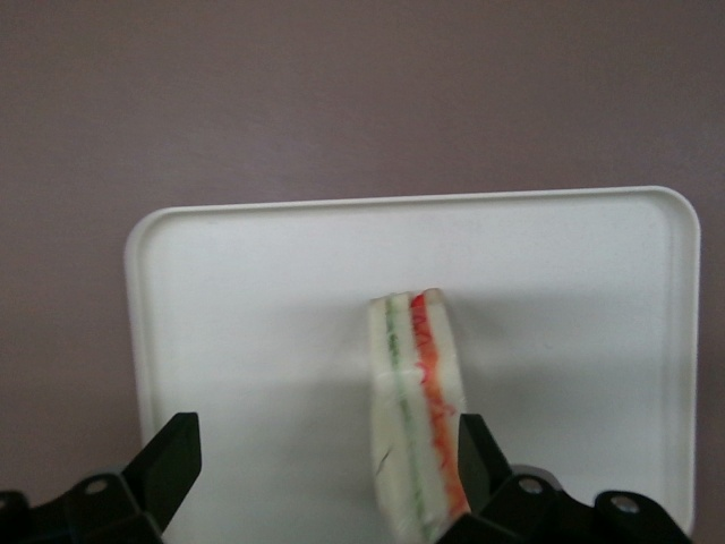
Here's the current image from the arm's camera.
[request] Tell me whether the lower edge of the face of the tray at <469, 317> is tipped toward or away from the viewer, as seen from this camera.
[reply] Away.
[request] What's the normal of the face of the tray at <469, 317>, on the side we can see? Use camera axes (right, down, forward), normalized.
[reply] (0.00, 0.07, -1.00)
